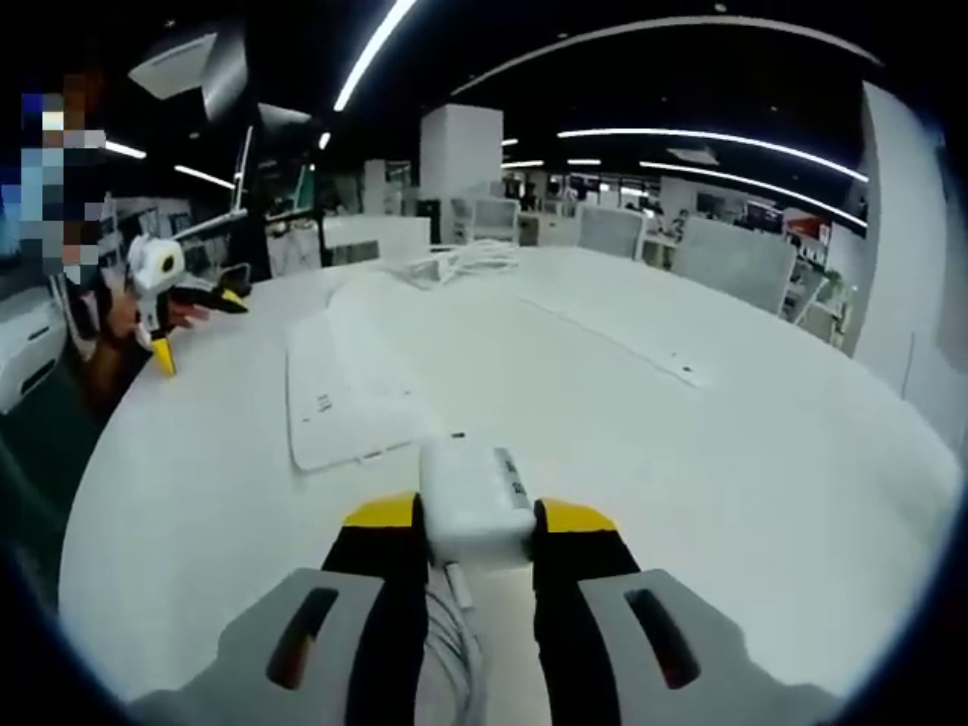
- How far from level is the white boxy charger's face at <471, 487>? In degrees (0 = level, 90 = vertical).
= 4°
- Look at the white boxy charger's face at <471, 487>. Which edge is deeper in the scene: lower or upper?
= upper
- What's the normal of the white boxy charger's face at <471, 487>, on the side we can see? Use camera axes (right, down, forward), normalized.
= x=0.00, y=-0.90, z=-0.43
